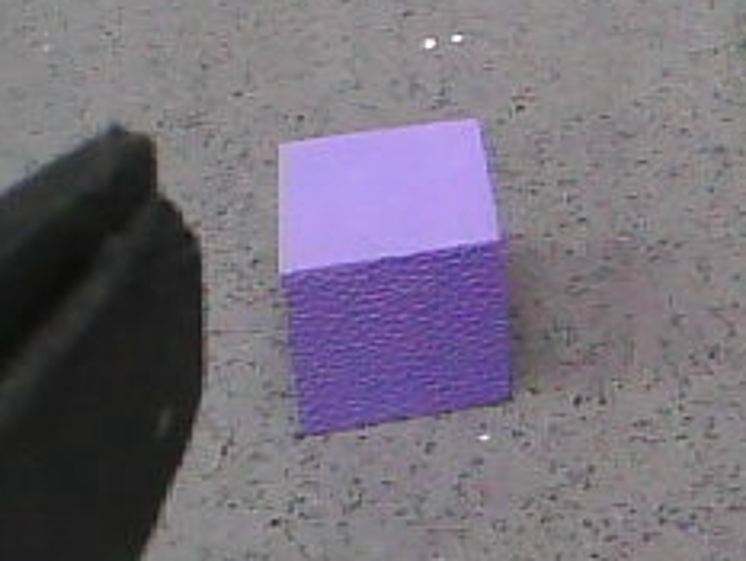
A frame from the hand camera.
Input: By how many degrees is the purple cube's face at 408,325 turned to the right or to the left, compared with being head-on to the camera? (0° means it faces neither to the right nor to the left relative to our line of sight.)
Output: Right by 7 deg.
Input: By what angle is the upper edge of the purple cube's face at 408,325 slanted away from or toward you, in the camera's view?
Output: Toward by 41 deg.
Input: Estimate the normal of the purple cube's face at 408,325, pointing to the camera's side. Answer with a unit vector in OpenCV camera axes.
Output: [0.07, 0.63, -0.77]
